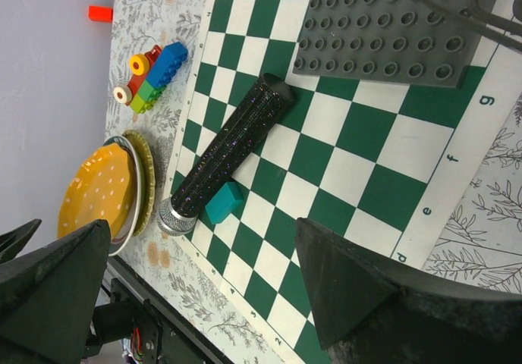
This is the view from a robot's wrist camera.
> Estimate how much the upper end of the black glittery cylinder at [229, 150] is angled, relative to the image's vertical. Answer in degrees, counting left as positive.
-39
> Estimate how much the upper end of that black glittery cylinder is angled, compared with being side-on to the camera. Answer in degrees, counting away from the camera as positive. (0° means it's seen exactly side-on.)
-34
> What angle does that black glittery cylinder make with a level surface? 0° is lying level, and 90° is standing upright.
2°
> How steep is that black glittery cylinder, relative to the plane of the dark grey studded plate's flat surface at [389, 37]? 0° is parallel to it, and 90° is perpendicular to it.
1°
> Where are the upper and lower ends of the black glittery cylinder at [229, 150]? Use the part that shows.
[284, 82] and [178, 213]
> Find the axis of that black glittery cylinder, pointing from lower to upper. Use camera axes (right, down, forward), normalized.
x=0.59, y=-0.61, z=-0.53
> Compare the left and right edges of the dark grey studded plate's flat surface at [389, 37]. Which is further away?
left
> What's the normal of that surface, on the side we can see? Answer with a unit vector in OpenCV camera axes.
x=-0.69, y=-0.01, z=-0.72
